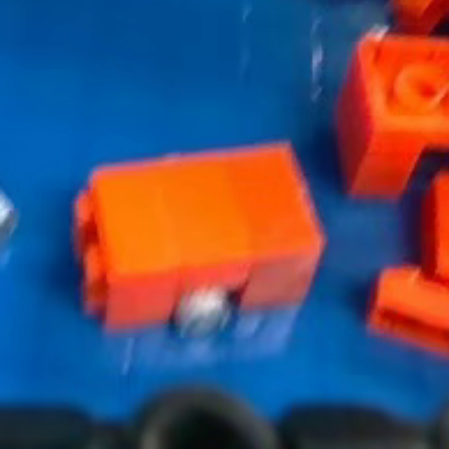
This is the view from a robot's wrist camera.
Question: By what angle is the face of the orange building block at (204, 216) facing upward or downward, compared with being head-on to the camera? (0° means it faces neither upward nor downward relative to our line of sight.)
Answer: 29° upward

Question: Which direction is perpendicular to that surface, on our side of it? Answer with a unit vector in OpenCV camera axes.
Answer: (0.12, -0.48, -0.87)

